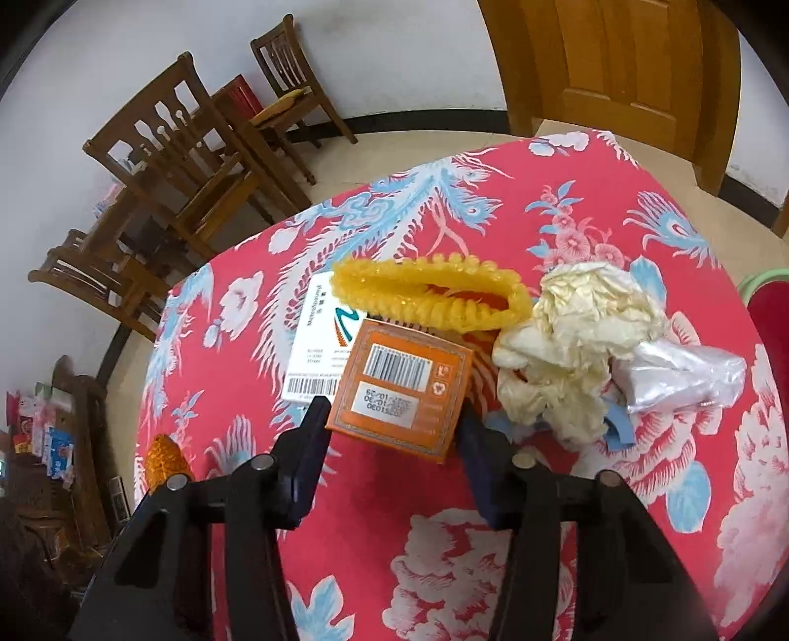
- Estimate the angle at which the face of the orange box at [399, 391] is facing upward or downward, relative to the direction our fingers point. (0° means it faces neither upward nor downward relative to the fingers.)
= 38 degrees up
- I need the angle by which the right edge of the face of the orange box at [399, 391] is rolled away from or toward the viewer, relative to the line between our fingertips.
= 3 degrees away
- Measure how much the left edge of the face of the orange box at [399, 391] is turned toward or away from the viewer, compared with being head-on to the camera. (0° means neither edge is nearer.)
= 4 degrees toward
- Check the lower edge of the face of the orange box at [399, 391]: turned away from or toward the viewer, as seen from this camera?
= toward
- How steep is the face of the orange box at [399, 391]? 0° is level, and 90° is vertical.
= 24 degrees
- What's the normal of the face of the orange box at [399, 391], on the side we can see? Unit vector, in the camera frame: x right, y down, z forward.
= x=0.06, y=-0.42, z=-0.91
